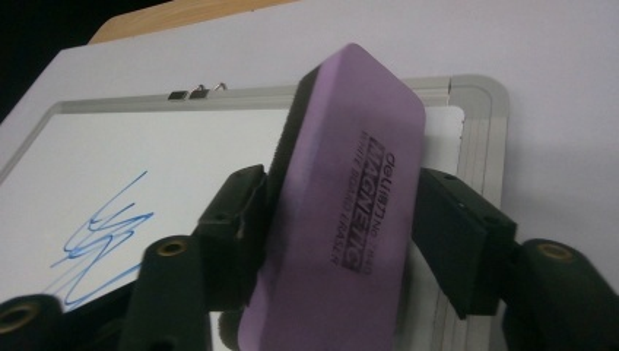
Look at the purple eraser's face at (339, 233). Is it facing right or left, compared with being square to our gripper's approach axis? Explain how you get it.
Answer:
Normal (right, down, forward): x=0.47, y=-0.17, z=-0.87
Fingers: x=-0.01, y=-0.31, z=0.95
Result: Right
